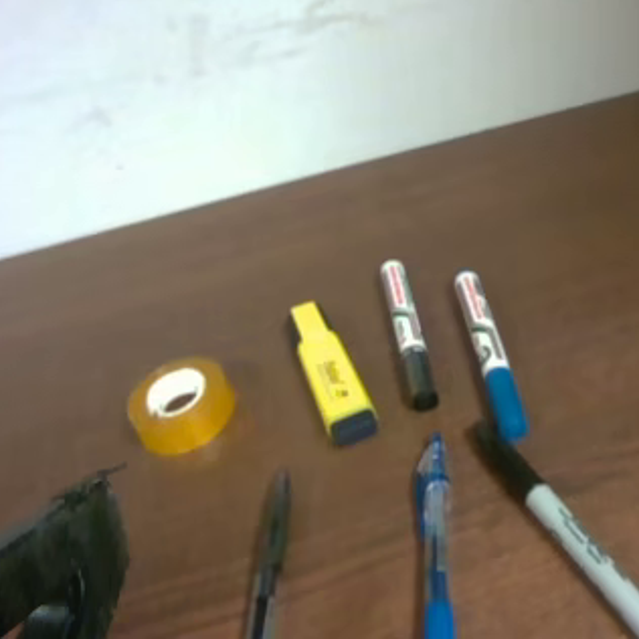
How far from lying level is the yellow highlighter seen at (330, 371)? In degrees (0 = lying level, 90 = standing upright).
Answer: 2 degrees
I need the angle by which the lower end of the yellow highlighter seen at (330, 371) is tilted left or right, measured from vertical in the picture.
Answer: 24 degrees right
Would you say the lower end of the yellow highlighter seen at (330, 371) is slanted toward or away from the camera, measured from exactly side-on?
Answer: Toward the camera
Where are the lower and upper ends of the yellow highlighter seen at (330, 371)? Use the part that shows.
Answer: (360, 439) and (300, 304)
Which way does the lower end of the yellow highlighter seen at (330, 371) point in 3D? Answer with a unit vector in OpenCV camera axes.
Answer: [0.25, 0.54, -0.80]
